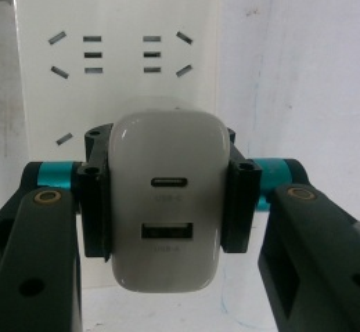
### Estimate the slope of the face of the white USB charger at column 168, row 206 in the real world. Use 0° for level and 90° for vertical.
8 degrees

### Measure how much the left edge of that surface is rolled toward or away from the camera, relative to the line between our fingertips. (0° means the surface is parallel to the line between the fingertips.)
Away by 1 degree

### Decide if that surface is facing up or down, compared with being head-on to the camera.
Down

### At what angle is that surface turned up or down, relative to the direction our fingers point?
Up by 3 degrees

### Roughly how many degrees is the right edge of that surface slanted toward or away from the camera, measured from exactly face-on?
Away by 6 degrees

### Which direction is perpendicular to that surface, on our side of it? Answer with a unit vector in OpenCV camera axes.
[0.14, 0.25, -0.96]

